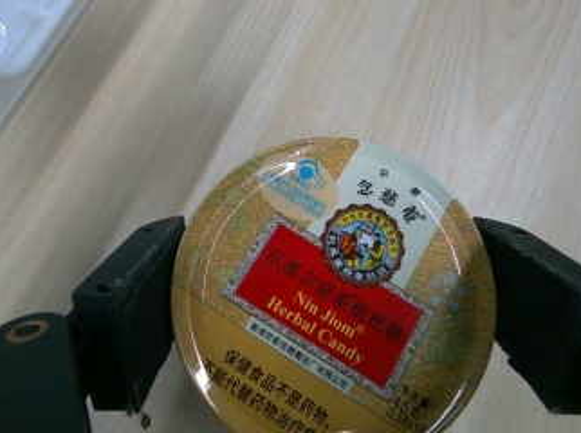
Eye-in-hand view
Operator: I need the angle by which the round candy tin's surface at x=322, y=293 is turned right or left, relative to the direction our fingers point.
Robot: right by 1°
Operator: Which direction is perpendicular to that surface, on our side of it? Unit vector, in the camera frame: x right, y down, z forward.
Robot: (0.01, -0.16, -0.99)
